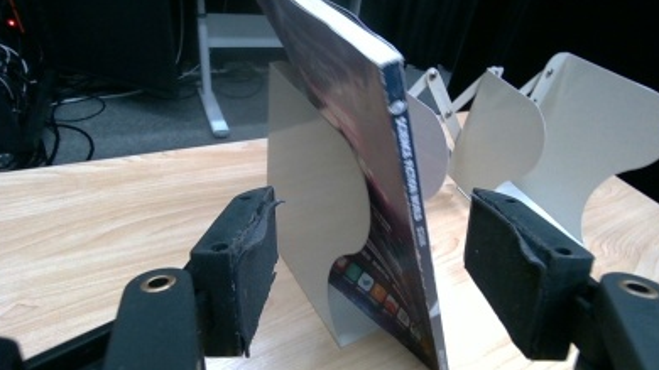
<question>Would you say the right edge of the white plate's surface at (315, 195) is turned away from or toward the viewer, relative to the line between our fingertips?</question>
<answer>Toward.</answer>
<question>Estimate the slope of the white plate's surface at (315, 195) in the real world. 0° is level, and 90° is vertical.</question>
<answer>90 degrees.</answer>
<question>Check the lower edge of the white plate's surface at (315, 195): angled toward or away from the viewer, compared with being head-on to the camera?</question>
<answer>Away.</answer>
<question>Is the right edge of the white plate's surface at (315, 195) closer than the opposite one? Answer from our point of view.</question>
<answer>Yes.</answer>
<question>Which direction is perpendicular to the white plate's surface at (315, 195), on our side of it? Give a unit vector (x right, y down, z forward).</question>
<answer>x=-0.86, y=0.23, z=-0.45</answer>
